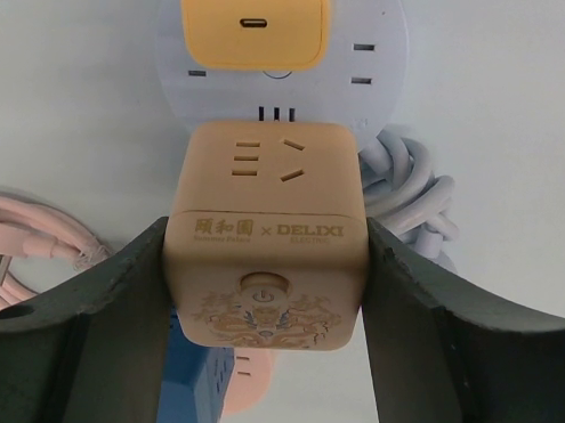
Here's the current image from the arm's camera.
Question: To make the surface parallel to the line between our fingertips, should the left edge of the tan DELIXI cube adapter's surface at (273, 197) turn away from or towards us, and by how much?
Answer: Turn it 1 degree away from us

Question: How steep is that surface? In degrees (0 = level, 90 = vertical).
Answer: 69 degrees

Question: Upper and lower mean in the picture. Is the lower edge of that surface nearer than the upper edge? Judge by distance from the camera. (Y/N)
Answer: Y

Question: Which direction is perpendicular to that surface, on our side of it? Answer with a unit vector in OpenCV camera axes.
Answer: (0.02, -0.59, -0.80)

